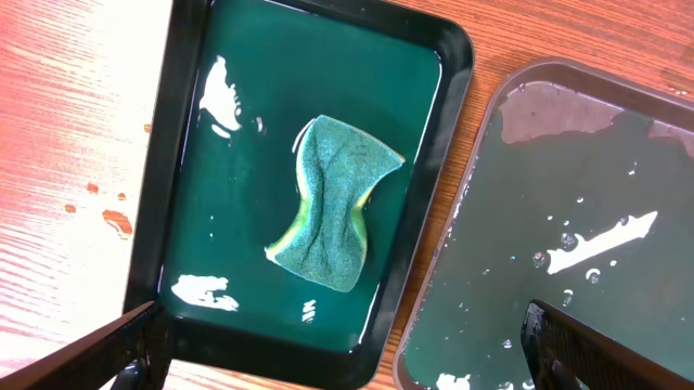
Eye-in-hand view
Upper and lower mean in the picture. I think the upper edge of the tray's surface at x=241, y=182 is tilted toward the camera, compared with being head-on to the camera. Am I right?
Yep.
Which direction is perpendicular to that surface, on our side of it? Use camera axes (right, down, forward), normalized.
x=0.04, y=0.18, z=-0.98
